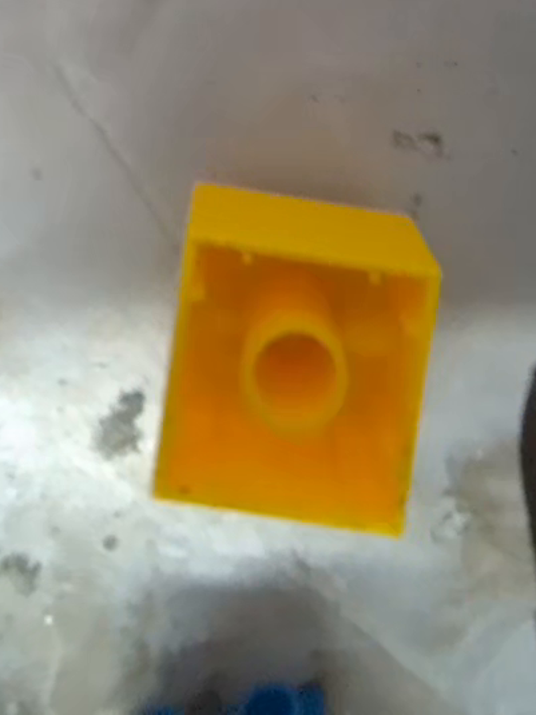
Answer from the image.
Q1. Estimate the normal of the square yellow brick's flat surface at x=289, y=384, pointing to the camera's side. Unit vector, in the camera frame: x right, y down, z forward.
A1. x=0.00, y=0.42, z=-0.91

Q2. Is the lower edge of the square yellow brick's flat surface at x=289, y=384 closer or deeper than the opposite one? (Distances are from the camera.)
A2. deeper

